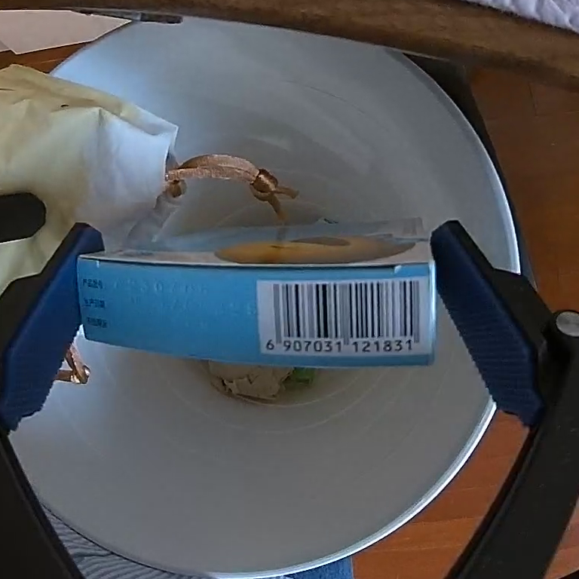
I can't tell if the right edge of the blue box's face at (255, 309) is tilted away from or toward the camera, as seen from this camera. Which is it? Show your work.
Normal (right, down, forward): [-0.13, 0.22, -0.97]
Result: Toward
